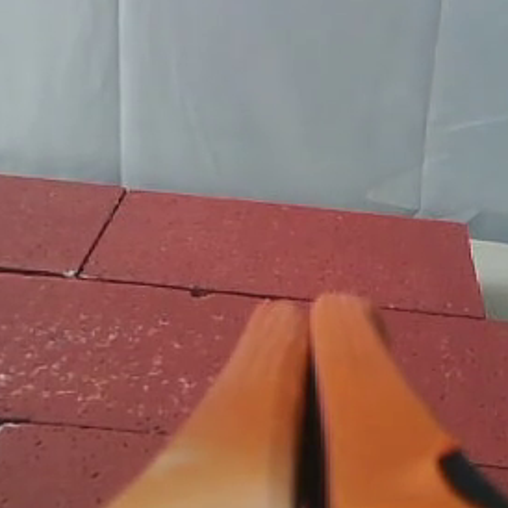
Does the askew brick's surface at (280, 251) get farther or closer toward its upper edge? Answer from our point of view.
farther
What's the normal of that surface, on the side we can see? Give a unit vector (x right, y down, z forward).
[0.06, -0.86, -0.51]
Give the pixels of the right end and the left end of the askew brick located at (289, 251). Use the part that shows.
(485, 272) and (91, 230)
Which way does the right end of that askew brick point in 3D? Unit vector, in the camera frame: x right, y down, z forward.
[0.99, 0.11, -0.07]
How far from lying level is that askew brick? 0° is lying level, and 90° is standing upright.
0 deg
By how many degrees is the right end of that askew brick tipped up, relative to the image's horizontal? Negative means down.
-6
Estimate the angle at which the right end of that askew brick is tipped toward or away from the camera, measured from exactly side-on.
toward the camera by 2 deg
